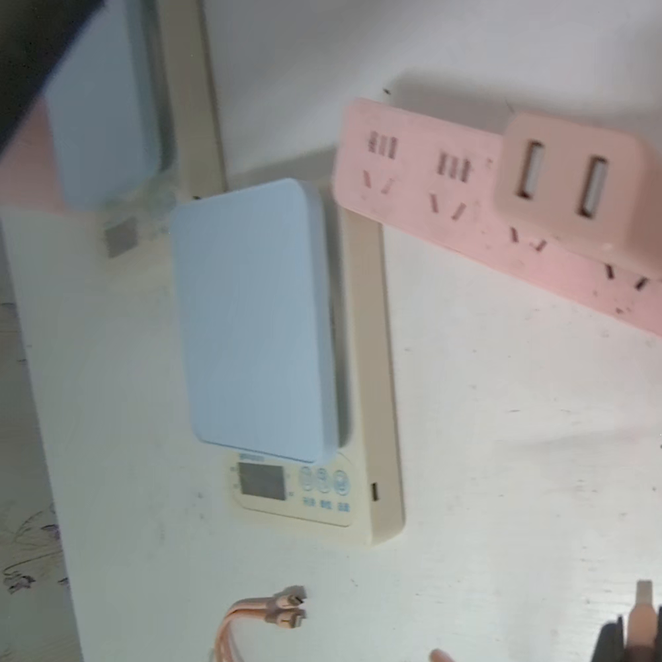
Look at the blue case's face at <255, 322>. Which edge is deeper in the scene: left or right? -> left
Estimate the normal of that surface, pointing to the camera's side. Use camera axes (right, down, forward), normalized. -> [-0.84, 0.01, -0.54]
